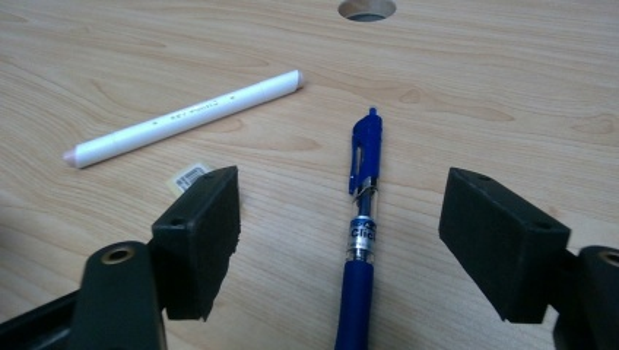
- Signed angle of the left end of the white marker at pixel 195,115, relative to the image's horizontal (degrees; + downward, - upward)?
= 20
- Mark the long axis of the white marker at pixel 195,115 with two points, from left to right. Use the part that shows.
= 66,162 and 302,76
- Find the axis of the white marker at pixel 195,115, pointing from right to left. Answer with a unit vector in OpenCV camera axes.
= (-0.90, 0.39, -0.20)
